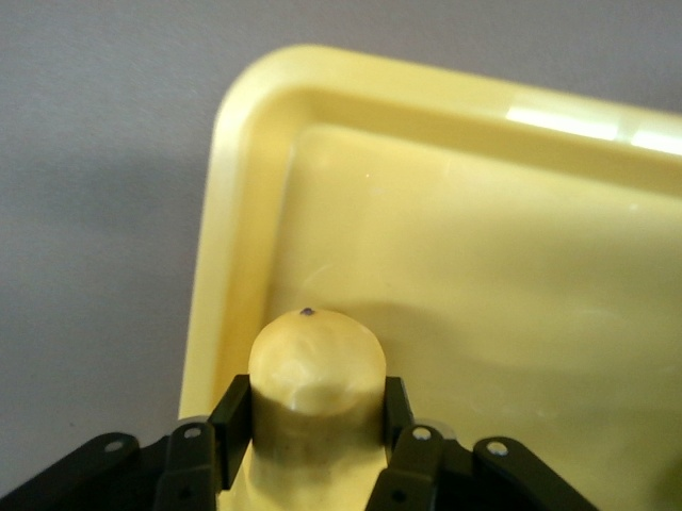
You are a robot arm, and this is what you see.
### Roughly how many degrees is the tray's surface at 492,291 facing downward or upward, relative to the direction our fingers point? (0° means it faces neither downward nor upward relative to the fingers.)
Down by 6 deg

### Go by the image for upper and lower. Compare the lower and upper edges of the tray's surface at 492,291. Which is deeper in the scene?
Lower

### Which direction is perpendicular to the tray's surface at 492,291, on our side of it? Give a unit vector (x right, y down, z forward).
(-0.13, 0.18, -0.98)

